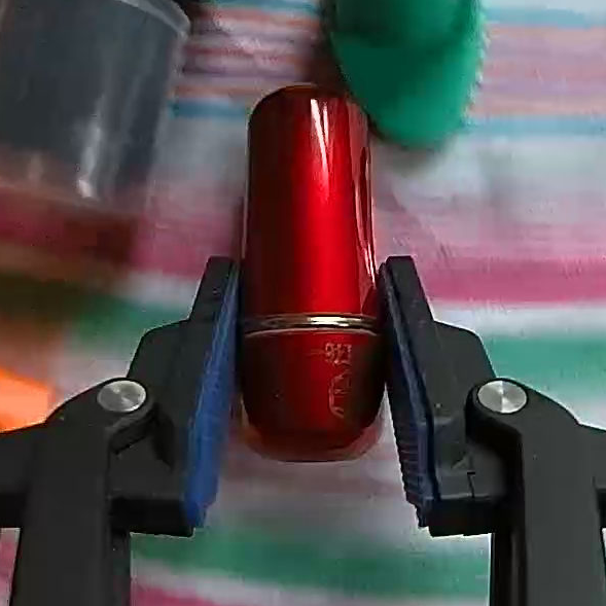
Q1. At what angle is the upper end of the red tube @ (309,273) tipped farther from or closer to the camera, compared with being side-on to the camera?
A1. 14 degrees farther

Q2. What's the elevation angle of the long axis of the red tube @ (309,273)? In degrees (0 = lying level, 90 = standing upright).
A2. 4 degrees

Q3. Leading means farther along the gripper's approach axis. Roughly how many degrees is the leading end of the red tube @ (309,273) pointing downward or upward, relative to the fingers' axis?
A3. 48 degrees up

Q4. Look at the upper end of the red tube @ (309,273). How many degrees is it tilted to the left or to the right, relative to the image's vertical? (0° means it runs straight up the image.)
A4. 1 degree left

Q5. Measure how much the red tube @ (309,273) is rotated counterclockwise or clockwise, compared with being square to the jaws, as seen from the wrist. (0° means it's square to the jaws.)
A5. 1 degree CCW

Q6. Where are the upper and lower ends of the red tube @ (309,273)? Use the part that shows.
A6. (306,85) and (312,459)

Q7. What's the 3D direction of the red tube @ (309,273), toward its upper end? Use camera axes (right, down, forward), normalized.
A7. [-0.01, -0.99, 0.17]

